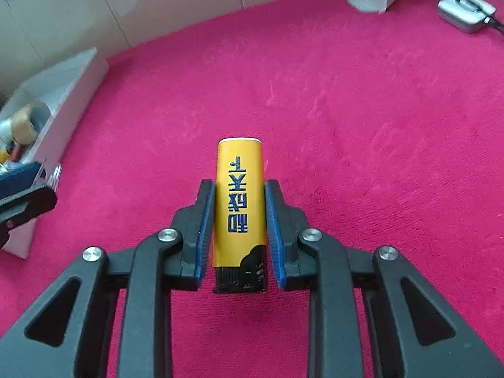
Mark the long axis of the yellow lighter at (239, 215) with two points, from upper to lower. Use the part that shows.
(238, 137) and (240, 293)
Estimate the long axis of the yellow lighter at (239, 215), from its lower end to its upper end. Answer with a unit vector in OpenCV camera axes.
(-0.03, -0.94, 0.34)
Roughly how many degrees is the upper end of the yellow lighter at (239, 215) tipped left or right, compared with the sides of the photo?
1° left
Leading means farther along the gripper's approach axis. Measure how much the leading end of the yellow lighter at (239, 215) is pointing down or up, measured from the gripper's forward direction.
39° up
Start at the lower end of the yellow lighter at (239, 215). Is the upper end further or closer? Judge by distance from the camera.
Further
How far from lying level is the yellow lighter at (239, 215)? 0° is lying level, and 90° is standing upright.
7°
